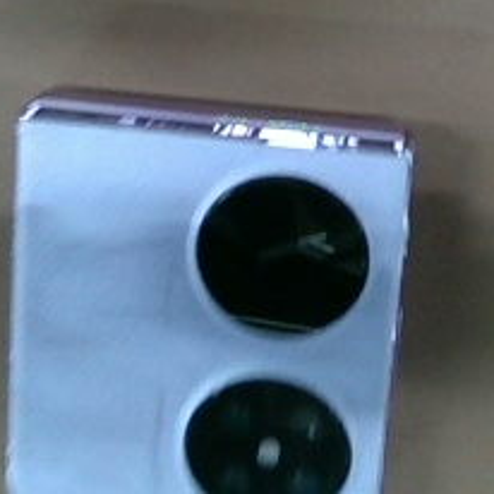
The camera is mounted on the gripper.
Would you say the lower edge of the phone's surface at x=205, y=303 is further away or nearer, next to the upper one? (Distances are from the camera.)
Further away
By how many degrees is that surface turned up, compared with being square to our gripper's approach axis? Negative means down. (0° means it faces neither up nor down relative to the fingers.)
-1
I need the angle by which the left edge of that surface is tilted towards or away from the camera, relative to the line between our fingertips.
Away by 3°
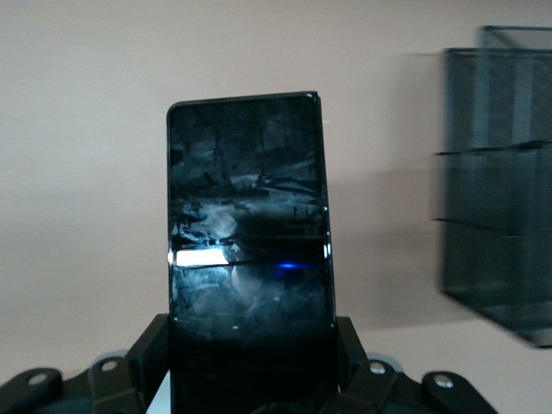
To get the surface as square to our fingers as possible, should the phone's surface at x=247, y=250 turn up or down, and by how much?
Turn it down by 12°
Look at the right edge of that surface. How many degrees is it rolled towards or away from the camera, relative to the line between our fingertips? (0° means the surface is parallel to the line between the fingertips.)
Towards by 4°
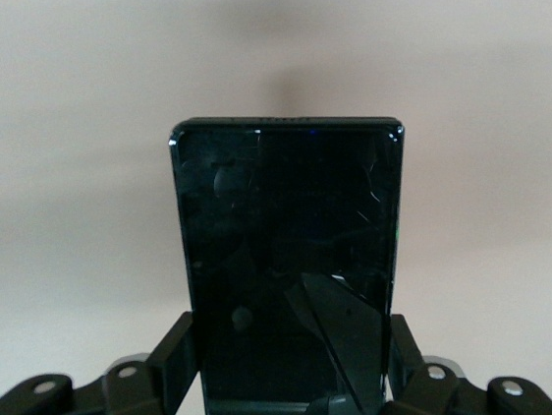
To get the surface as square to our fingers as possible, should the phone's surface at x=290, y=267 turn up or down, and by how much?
Turn it up by 15°
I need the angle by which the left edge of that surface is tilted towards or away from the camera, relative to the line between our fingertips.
Away by 4°
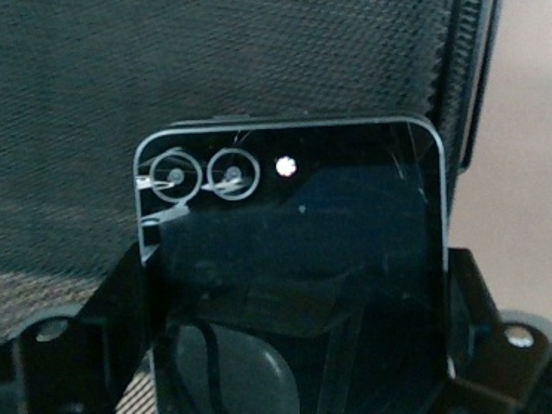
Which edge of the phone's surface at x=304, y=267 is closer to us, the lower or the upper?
Upper
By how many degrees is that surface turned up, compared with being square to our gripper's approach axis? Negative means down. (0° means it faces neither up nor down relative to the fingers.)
-2
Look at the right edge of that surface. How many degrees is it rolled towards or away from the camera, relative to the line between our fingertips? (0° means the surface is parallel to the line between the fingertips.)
Away by 4°
